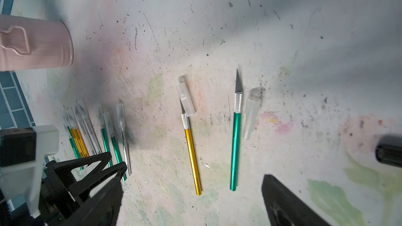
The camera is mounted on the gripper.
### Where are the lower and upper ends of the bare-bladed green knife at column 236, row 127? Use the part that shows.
column 233, row 191 and column 239, row 70

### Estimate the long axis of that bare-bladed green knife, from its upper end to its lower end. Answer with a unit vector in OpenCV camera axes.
(0.00, 0.94, 0.34)

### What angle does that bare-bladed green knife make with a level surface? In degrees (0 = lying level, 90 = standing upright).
1°

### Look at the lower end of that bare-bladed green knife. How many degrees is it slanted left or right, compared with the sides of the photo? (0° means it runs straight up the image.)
left by 3°

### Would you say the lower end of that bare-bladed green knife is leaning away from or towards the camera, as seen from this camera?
away from the camera

